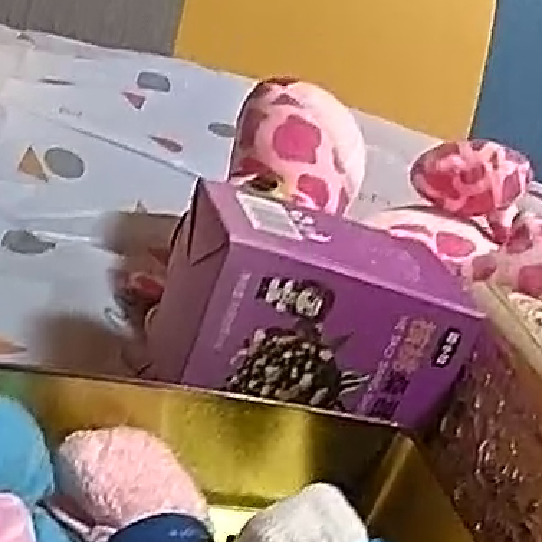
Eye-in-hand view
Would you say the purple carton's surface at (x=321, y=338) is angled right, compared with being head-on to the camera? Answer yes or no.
Yes.

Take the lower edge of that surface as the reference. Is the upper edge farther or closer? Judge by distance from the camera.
Closer.

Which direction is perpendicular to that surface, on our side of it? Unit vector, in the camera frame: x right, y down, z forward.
[0.25, 0.42, -0.87]

